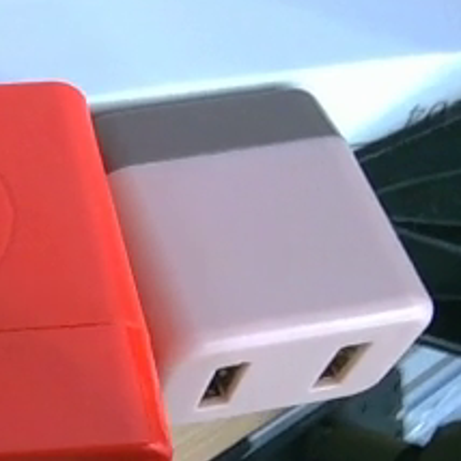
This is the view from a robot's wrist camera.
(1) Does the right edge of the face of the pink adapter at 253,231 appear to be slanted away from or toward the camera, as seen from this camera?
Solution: away from the camera
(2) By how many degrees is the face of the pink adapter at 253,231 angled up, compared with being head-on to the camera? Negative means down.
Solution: 38
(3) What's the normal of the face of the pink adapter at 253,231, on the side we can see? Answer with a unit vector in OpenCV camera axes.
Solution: [0.24, -0.59, -0.77]
